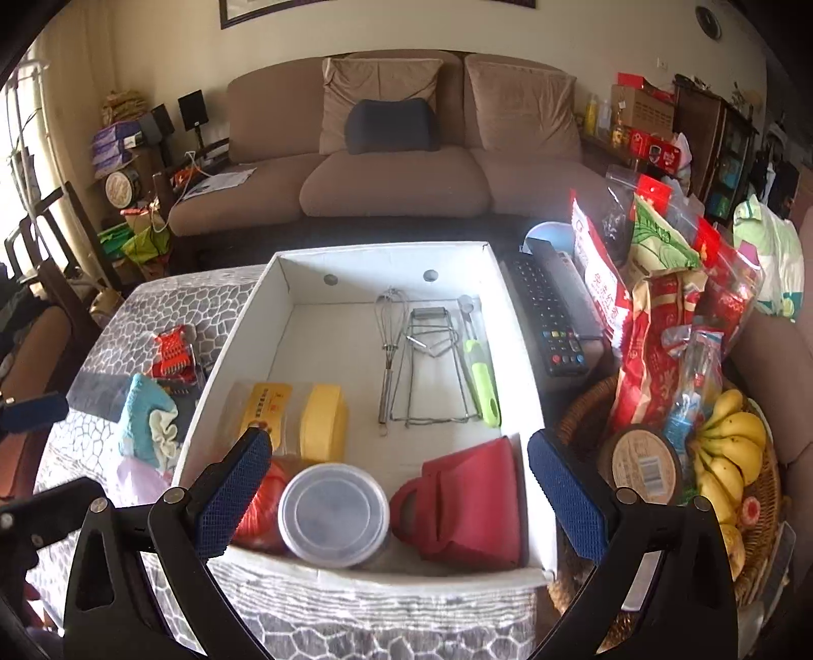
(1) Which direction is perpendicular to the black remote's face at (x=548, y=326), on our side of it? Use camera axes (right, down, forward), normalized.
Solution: [-0.12, -0.64, -0.76]
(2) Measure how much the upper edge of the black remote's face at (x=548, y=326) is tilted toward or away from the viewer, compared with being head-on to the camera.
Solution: Away from the viewer by 42 deg.
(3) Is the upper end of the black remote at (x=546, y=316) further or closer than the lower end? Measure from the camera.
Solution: Further.
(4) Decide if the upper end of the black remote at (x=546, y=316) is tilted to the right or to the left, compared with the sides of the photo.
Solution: To the left.
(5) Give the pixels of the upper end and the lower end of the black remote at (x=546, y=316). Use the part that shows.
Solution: (x=516, y=254) and (x=571, y=380)
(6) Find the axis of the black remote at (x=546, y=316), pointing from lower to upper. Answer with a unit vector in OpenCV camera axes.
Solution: [-0.05, -0.76, 0.65]
